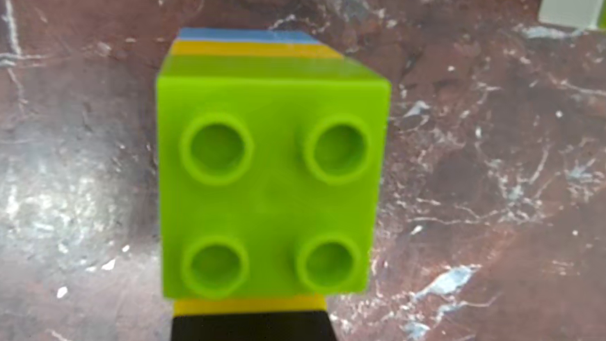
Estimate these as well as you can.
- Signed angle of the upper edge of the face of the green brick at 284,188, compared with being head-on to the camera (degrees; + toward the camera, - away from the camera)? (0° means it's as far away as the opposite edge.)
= 22
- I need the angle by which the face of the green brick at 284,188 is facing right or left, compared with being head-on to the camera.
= 10 degrees right.
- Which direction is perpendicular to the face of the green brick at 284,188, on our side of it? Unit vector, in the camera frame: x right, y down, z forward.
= x=0.20, y=0.34, z=-0.92
